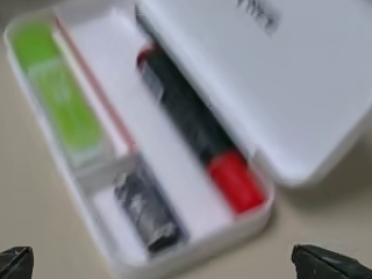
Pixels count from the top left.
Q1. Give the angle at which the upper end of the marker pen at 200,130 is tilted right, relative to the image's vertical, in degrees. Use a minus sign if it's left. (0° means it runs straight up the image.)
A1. -34

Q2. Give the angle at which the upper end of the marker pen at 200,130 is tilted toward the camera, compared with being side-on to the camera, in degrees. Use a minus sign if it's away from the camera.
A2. -34

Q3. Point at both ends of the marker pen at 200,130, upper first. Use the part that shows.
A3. 144,49 and 253,209

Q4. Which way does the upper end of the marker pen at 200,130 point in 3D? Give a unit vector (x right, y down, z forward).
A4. (-0.47, -0.70, 0.54)

